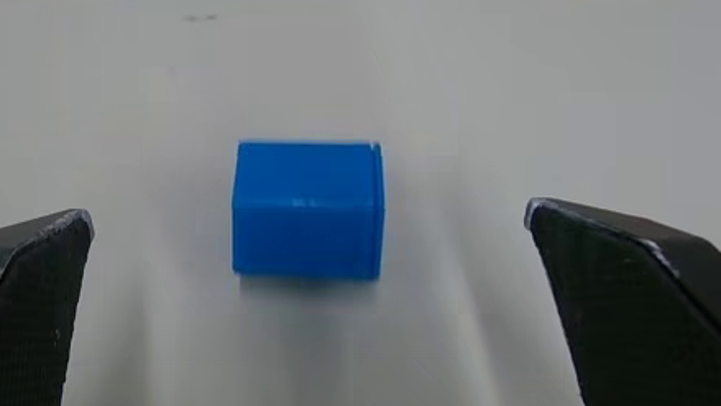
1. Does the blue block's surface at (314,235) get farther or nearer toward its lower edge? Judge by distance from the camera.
Farther
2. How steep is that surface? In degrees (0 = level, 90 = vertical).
75°
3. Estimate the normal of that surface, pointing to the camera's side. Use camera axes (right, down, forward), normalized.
x=0.02, y=0.60, z=-0.80
